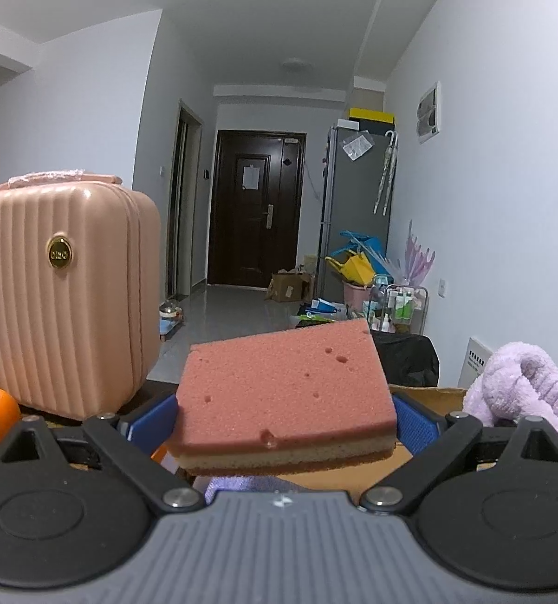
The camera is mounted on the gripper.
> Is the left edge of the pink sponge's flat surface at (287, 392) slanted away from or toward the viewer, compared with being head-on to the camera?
away
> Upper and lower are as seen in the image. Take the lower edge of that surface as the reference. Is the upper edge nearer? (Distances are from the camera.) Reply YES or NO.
NO
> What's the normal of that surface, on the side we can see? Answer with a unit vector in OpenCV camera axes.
(-0.15, -0.82, -0.55)
